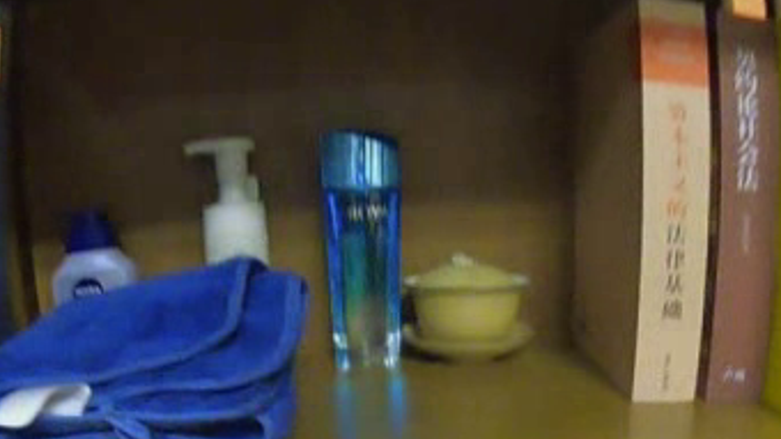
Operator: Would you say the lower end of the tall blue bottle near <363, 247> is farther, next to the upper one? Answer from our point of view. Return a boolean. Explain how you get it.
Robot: Ends: lower <368, 365>; upper <360, 129>
Axis, upper to lower (right, down, forward): [0.02, 0.99, 0.14]
Result: true
